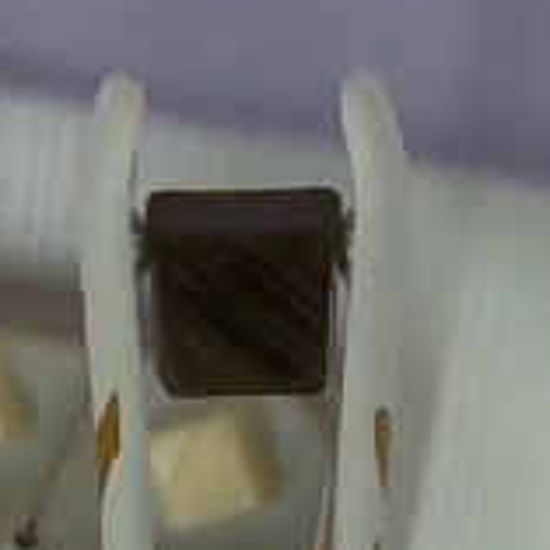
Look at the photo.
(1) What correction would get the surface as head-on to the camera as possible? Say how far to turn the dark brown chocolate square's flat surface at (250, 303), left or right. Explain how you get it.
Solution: Normal (right, down, forward): (-0.06, 0.46, -0.89)
Result: Turn it right by 5 degrees
